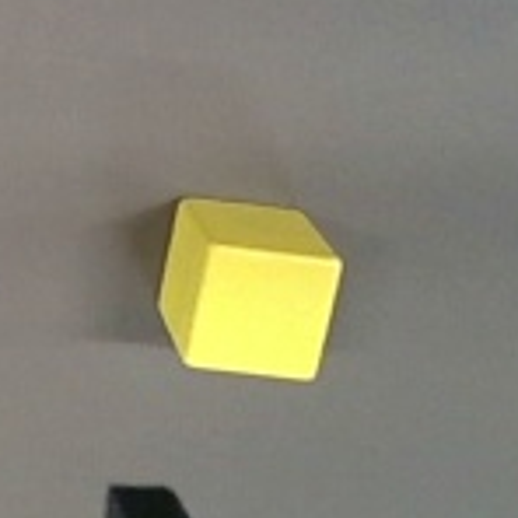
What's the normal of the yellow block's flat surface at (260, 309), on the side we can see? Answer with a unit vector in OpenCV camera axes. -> x=0.26, y=0.41, z=-0.87
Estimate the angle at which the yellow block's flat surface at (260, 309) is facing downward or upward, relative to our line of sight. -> 27 degrees downward
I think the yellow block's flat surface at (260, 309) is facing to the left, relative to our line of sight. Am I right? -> Nope
